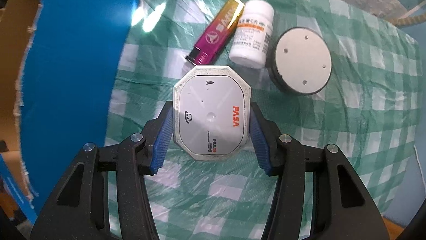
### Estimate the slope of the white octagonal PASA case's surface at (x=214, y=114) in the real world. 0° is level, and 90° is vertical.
1 degree.

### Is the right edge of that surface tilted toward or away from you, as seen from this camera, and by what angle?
Toward by 2 degrees.

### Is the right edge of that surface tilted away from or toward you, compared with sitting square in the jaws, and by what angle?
Toward by 3 degrees.

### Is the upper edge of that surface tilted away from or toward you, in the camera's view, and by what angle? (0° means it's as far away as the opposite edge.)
Toward by 4 degrees.

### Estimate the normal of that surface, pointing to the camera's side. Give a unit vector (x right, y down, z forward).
x=-0.04, y=0.11, z=-0.99

